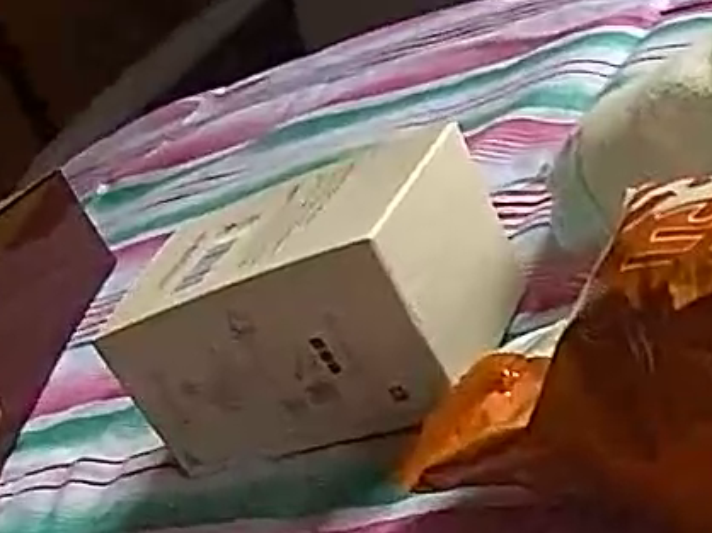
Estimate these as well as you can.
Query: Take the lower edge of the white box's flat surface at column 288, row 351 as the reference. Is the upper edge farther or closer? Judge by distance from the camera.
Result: closer
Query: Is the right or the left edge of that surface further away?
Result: left
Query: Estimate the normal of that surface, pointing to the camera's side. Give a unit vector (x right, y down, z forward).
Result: (-0.40, 0.54, -0.74)
